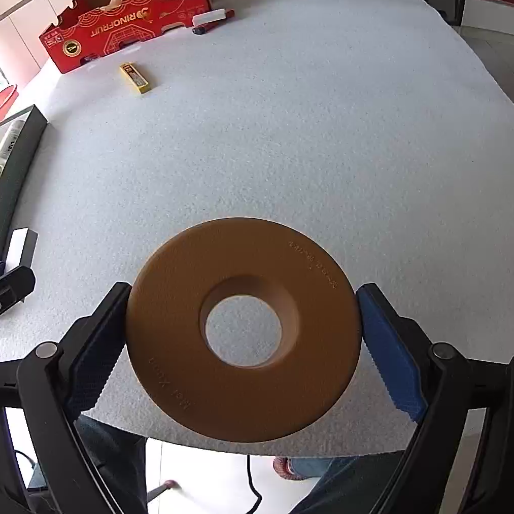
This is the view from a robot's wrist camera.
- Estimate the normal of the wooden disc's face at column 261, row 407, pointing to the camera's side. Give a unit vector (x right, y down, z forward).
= [0.08, -0.36, -0.93]
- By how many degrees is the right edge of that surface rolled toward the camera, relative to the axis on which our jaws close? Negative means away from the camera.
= -2
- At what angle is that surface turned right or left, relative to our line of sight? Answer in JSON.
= {"direction": "right", "degrees": 5}
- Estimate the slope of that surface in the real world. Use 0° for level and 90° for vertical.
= 14°
